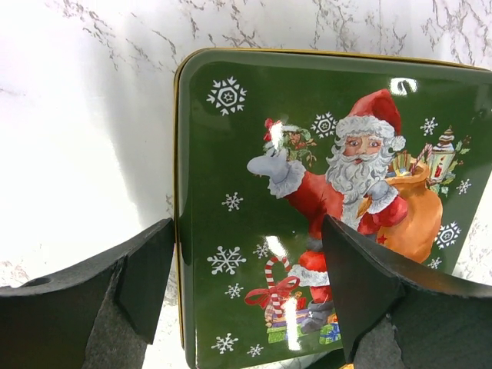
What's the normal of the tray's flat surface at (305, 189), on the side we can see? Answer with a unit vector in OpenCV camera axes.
[0.21, 0.34, -0.92]

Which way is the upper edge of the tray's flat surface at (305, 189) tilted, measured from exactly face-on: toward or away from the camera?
toward the camera

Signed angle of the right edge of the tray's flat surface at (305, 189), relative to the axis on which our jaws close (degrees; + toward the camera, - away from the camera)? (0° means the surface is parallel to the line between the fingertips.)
-13

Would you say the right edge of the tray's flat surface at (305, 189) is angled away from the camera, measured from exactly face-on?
yes

